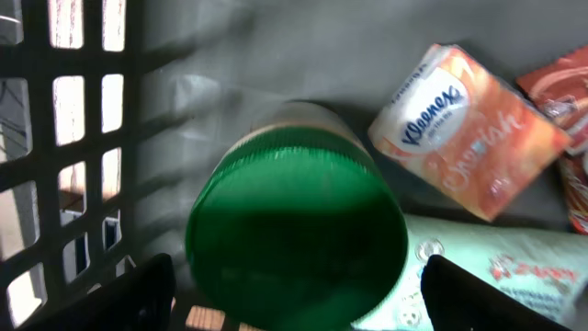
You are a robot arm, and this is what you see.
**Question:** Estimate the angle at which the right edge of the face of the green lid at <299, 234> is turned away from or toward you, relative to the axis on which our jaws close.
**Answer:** Toward by 1°

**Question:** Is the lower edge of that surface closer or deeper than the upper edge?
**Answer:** Deeper

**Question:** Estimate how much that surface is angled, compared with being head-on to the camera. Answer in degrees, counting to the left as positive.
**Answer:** 0

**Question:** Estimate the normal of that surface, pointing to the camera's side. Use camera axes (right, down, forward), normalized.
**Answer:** (-0.02, 0.32, -0.95)

